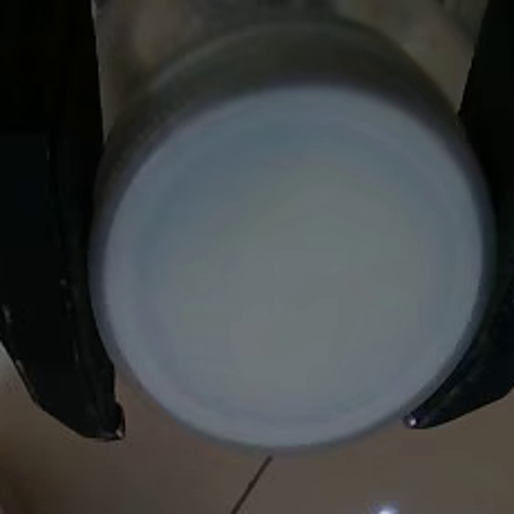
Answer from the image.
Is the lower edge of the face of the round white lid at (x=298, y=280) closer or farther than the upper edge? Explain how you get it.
Normal (right, down, forward): [0.08, 0.40, -0.91]
Result: farther
